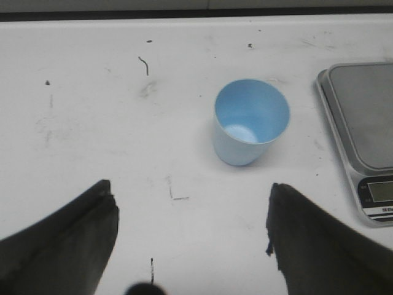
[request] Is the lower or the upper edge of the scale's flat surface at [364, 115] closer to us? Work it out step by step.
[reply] Normal (right, down, forward): (0.03, -0.40, -0.92)
Result: lower
